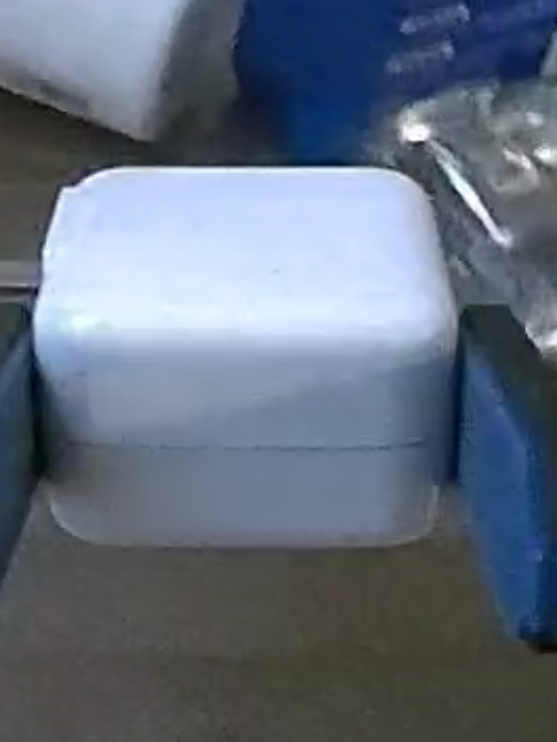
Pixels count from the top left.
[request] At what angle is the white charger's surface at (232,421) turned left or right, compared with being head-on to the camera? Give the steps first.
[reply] Normal (right, down, forward): (-0.05, 0.50, -0.87)
Result: Left by 5 degrees
